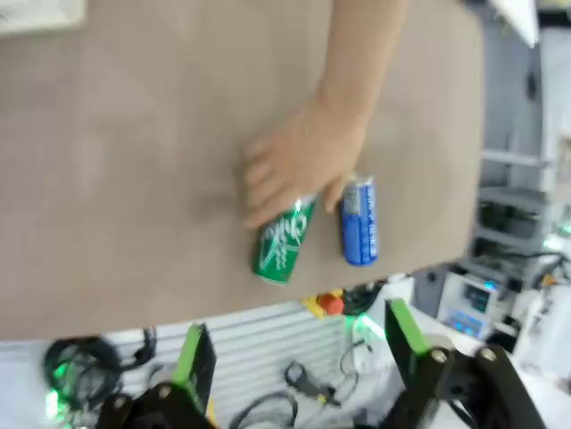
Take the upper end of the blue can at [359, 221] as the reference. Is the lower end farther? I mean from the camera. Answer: yes
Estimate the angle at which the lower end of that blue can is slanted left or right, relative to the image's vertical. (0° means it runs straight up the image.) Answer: 3° right
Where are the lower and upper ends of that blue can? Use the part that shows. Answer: [360, 266] and [356, 176]
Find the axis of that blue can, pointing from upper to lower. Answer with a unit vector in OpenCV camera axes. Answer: [0.13, 0.93, 0.34]
